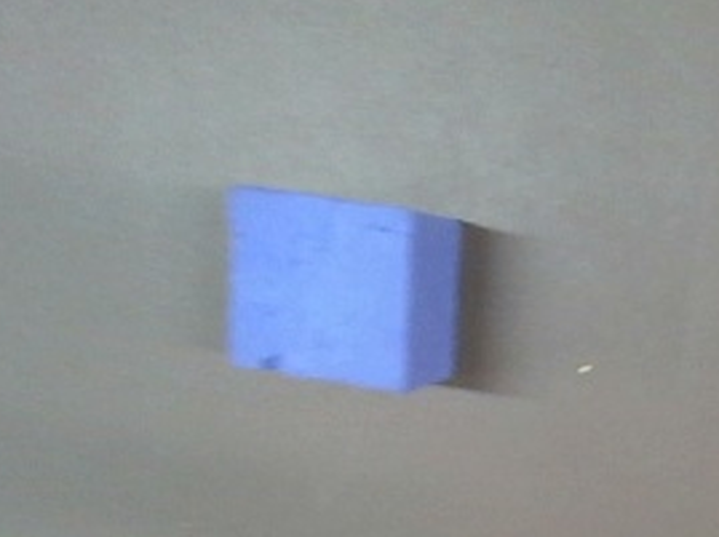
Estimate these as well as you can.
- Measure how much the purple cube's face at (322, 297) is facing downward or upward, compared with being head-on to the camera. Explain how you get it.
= Normal (right, down, forward): [-0.36, 0.02, -0.93]
Result: downward by 3°
